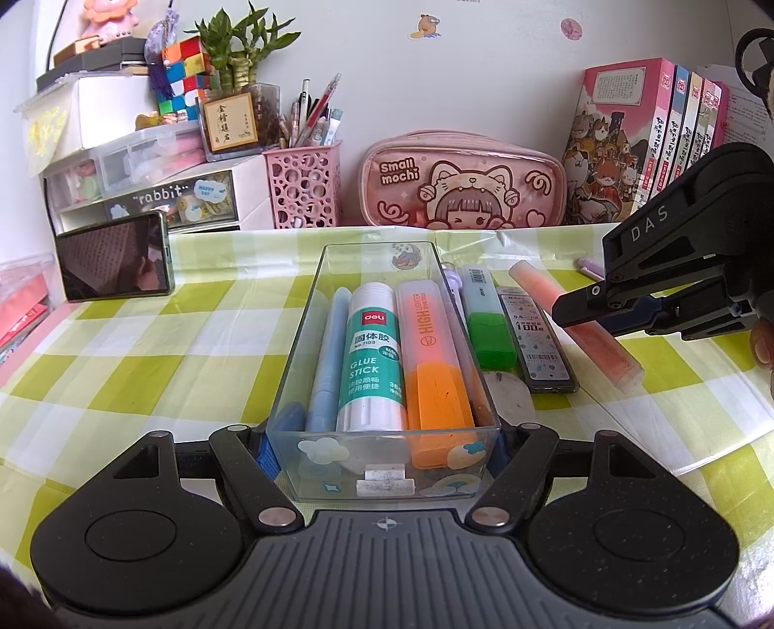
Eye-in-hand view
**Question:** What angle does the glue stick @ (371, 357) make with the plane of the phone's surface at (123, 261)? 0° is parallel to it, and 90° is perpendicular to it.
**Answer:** 77°

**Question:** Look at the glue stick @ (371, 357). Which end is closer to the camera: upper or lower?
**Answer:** lower

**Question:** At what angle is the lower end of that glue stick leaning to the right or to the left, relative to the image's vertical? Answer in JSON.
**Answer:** {"direction": "left", "degrees": 1}

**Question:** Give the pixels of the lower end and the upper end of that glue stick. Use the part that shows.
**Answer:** (370, 432) and (373, 283)

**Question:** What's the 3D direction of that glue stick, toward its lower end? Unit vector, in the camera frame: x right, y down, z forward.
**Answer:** [0.02, 0.53, -0.85]

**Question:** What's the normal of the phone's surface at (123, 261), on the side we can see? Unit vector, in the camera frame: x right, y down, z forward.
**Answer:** [0.00, 0.32, -0.95]

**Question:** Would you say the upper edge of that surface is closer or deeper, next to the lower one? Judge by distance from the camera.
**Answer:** closer

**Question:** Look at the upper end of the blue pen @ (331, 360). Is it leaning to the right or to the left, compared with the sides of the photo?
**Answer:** right

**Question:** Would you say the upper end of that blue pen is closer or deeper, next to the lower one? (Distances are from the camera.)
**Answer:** deeper

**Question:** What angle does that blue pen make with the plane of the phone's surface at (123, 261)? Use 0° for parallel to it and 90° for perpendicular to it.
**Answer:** 78°

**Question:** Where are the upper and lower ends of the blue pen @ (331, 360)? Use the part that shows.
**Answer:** (345, 287) and (320, 433)

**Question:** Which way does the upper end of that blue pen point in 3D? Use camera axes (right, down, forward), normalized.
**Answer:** [-0.02, -0.51, 0.86]

